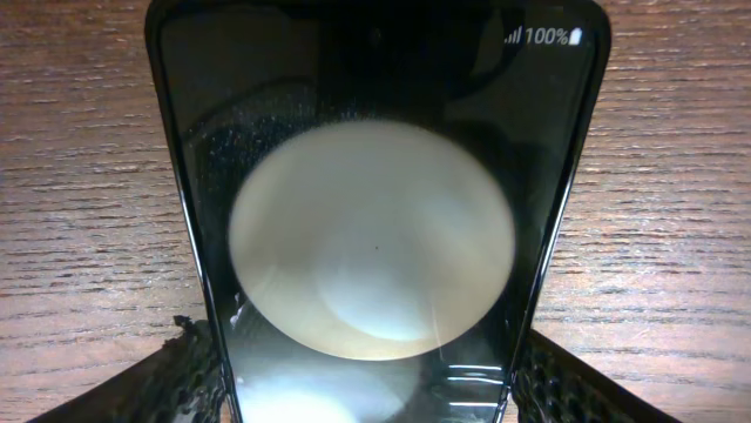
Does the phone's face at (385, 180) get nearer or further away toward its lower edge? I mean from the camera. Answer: further away
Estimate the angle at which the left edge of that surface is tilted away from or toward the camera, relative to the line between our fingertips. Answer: 0°
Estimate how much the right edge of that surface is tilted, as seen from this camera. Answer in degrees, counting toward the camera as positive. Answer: -1
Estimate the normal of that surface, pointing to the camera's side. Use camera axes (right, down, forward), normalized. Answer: (0.00, 0.41, -0.91)
